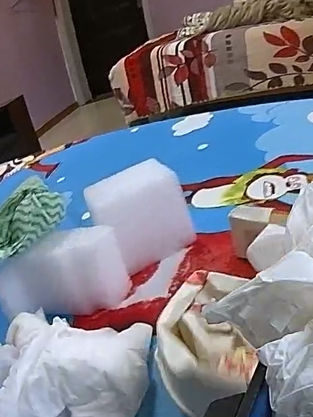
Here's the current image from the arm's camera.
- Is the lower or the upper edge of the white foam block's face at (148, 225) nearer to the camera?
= Upper.
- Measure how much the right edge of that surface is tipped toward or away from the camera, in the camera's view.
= 19 degrees away.
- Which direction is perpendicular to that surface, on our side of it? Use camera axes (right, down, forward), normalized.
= [0.32, 0.32, -0.89]
